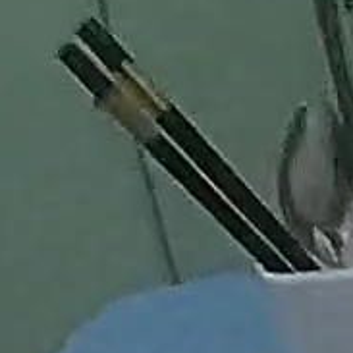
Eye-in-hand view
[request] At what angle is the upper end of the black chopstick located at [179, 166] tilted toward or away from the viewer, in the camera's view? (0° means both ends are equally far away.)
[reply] toward by 18 deg
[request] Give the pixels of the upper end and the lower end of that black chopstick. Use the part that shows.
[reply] [67, 42] and [294, 289]
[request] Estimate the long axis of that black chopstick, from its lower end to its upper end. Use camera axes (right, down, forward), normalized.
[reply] [-0.65, -0.69, -0.31]
